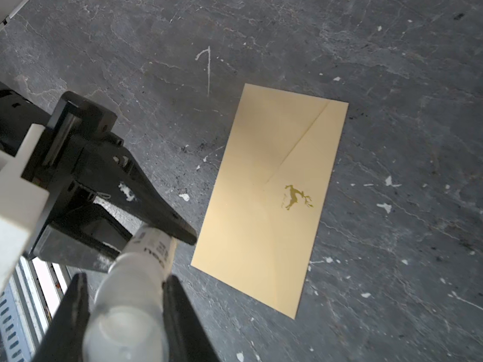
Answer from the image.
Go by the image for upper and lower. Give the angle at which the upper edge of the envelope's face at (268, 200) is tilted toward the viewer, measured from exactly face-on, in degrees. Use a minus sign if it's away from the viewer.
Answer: -4
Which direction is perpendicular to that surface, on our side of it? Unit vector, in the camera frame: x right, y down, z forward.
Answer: [-0.06, -0.11, -0.99]
